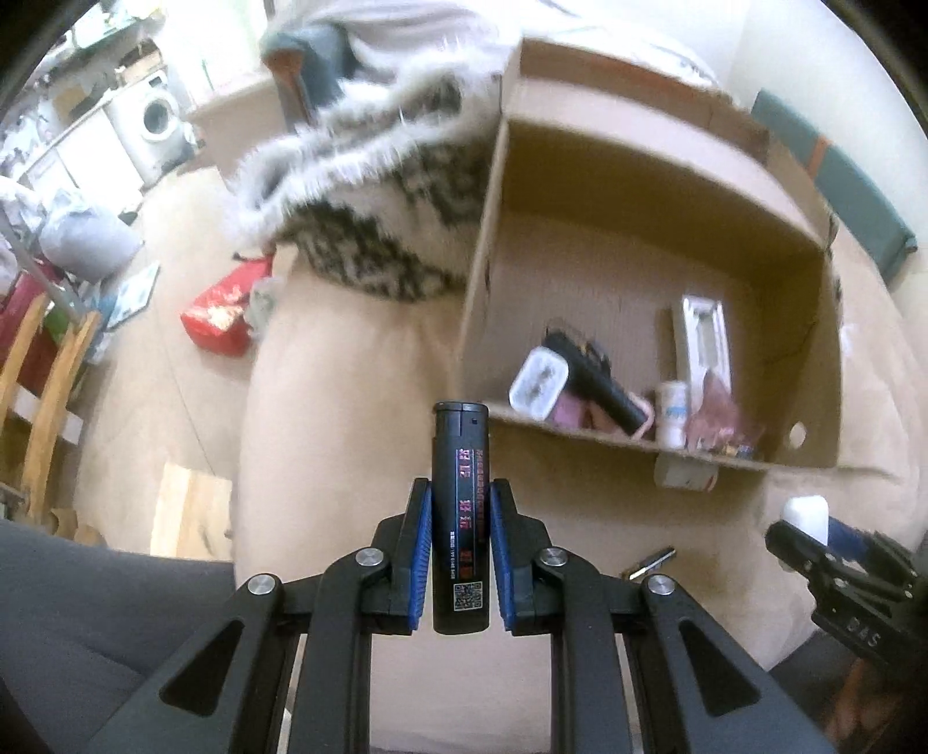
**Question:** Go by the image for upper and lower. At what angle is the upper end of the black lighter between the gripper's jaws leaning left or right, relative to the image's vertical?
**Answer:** 0 degrees.

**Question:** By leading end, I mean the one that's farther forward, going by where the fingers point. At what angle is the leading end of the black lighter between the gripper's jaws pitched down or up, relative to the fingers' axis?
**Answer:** Up by 61 degrees.

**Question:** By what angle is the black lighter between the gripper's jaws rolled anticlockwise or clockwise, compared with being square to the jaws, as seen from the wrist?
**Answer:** 0 degrees.

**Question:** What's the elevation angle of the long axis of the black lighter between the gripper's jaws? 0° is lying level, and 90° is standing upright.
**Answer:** 11 degrees.

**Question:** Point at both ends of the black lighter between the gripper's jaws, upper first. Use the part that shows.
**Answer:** column 460, row 402 and column 461, row 634

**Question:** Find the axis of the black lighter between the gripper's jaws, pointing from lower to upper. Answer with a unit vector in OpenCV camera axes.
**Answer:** (-0.01, -0.96, 0.29)

